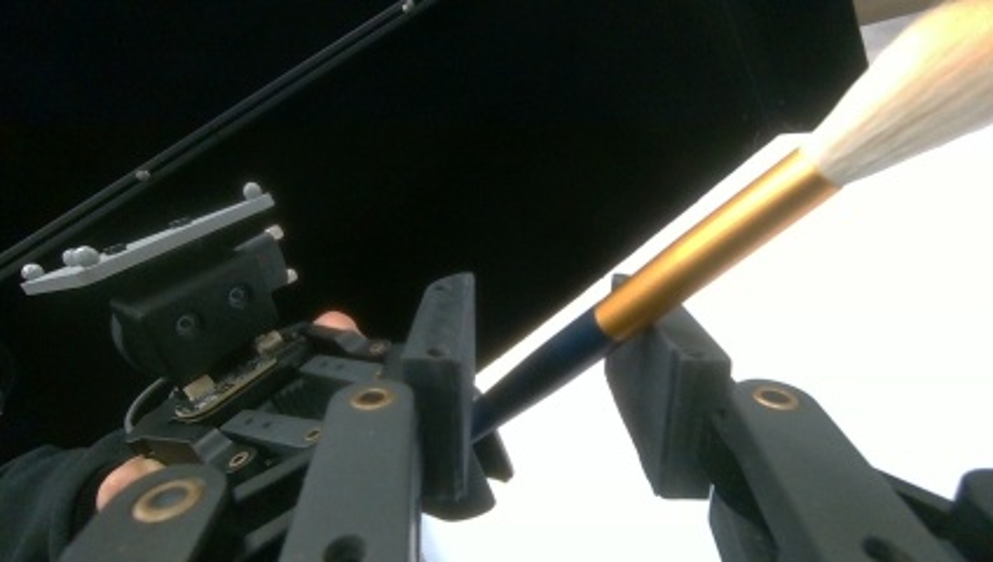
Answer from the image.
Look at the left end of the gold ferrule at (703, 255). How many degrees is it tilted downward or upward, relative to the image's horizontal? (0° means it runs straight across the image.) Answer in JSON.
{"direction": "down", "degrees": 38}

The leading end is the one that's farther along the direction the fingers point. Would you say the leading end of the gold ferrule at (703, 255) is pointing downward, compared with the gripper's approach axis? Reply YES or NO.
YES

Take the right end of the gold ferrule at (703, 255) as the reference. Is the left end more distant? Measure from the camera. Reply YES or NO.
YES

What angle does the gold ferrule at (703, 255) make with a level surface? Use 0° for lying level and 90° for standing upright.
24°

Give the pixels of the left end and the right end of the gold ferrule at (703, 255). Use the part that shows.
(604, 332) and (818, 167)

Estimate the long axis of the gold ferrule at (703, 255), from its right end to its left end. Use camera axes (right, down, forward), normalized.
[-0.55, 0.58, 0.60]

